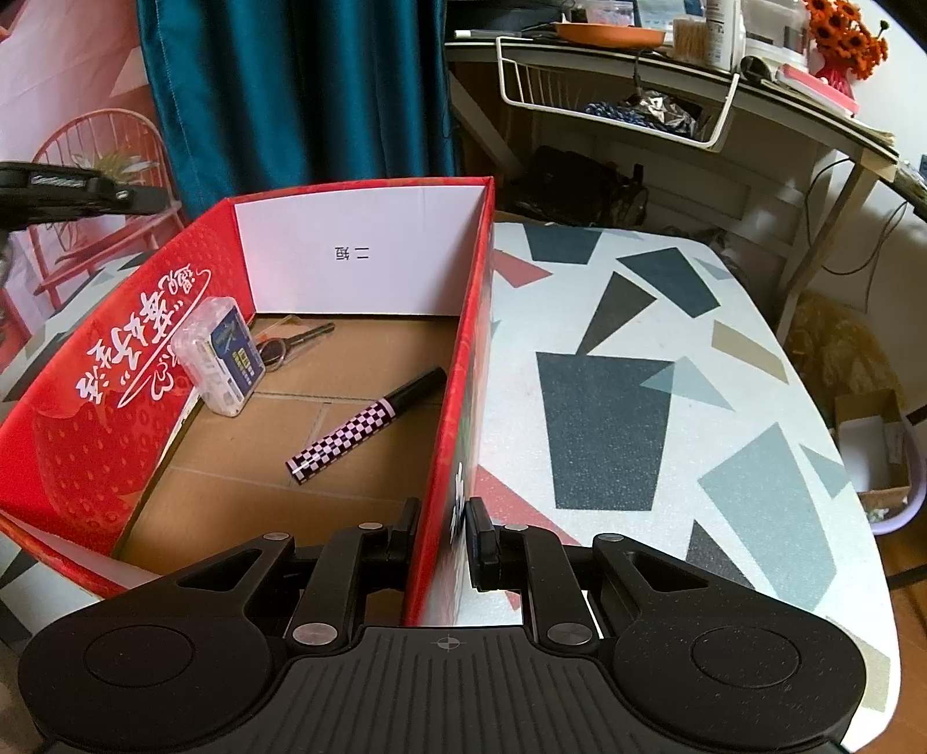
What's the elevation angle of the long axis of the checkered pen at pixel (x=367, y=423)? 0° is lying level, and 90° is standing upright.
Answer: 2 degrees
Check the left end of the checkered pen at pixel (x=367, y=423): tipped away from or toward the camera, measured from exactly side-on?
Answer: toward
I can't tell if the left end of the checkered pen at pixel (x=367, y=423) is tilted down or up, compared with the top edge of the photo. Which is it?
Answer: down
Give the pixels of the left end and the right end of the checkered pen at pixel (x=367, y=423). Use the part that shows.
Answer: (x=291, y=475) and (x=444, y=372)
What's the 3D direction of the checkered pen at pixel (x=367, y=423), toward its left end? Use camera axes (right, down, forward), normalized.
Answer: (-0.72, 0.50, -0.48)
